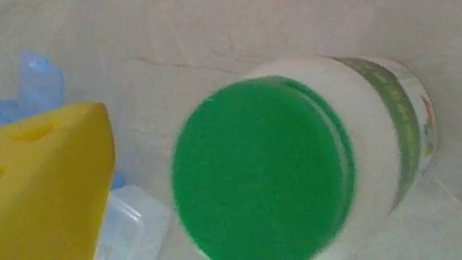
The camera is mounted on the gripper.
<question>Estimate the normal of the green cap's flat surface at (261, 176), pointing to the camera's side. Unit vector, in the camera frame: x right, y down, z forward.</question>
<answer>[-0.49, 0.12, -0.86]</answer>
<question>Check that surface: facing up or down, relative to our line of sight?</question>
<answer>Down.</answer>
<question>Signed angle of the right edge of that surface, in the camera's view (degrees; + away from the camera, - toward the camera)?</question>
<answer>-27</answer>
